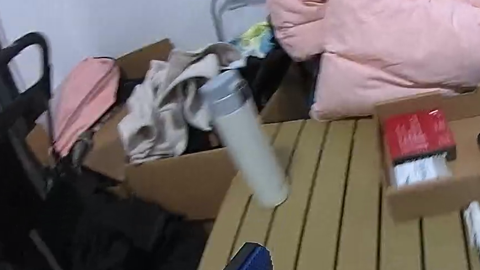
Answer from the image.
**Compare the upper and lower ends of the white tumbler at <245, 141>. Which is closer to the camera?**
The upper end.

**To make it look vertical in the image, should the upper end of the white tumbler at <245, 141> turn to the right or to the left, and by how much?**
Turn it 26° to the right.

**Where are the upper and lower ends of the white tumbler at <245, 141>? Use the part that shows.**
<216, 76> and <278, 204>

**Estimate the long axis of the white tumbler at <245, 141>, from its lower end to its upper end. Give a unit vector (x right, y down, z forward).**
[-0.39, -0.76, -0.51]

